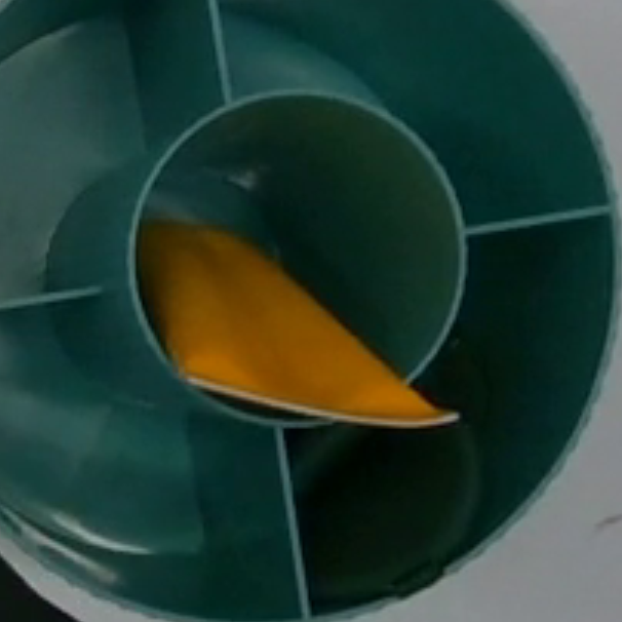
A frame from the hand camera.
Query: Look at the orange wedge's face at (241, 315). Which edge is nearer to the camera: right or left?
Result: Left.
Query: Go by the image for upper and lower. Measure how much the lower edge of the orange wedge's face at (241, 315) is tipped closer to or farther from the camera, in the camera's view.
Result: 63° closer.
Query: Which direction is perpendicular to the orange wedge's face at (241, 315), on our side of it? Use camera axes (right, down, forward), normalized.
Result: (0.18, -0.88, -0.43)
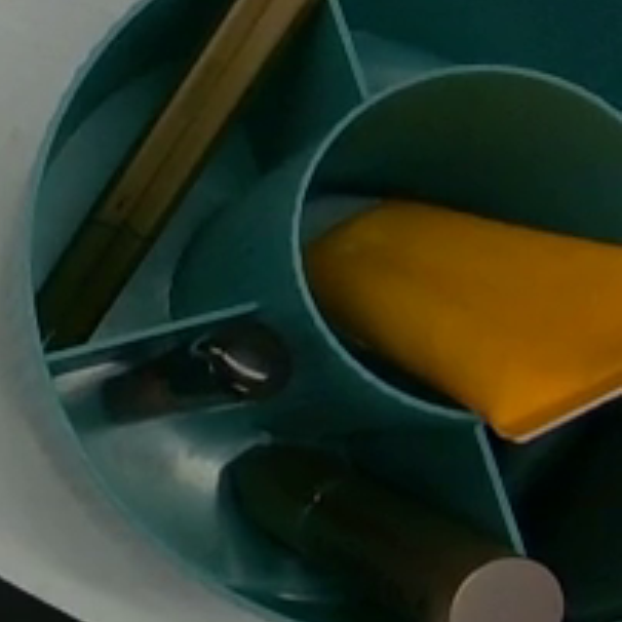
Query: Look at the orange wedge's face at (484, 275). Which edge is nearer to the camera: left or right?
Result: Right.
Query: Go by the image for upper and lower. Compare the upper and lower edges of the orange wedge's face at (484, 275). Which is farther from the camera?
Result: Upper.
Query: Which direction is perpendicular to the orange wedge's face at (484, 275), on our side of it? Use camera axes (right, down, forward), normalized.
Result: (-0.38, -0.76, -0.52)
